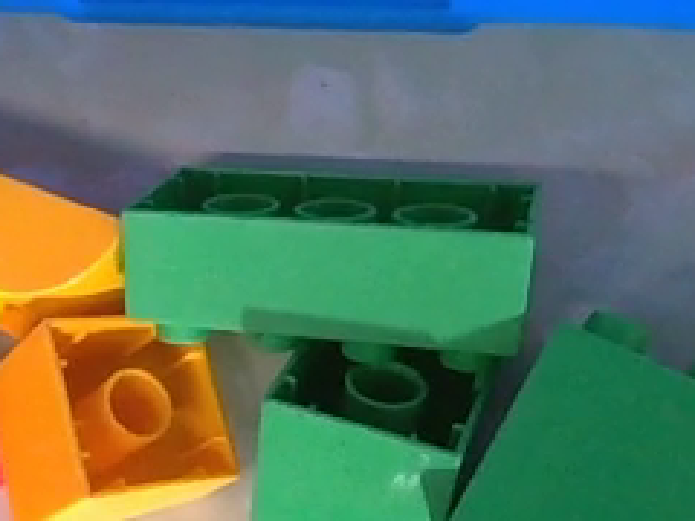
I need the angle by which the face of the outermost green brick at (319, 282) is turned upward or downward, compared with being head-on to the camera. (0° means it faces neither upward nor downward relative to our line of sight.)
down by 16°
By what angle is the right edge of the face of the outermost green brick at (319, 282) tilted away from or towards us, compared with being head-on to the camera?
towards by 12°
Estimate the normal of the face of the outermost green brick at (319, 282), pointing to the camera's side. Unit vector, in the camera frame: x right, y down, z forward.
[-0.17, 0.25, -0.95]
